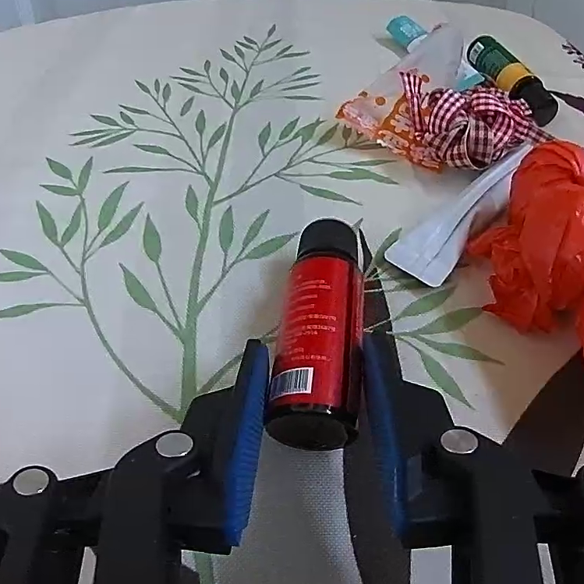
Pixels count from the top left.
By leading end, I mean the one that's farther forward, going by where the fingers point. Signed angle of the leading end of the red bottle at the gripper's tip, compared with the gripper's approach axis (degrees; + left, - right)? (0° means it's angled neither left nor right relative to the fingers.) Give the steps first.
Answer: Ends: upper (332, 218); lower (309, 450)
Axis, lower to upper (right, down, forward): (0.12, -0.73, 0.67)
Fingers: (0.03, -0.38, 0.92)
Result: -6
